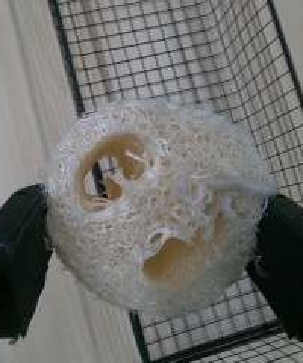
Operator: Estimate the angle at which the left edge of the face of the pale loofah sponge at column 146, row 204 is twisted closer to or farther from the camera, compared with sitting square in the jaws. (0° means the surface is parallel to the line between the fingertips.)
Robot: 6 degrees farther from the camera
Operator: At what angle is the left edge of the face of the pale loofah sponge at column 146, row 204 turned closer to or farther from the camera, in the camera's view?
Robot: 0 degrees
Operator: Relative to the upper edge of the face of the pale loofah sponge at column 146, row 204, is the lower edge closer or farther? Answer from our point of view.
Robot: farther
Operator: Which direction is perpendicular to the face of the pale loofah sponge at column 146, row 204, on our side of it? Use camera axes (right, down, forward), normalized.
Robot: x=0.02, y=0.09, z=-1.00
